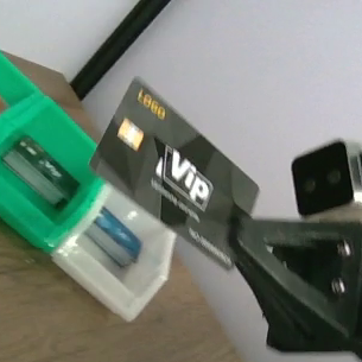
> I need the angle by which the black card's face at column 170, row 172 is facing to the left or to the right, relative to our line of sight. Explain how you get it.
Normal (right, down, forward): (0.61, -0.26, -0.75)
Result: To the right by 38 degrees.
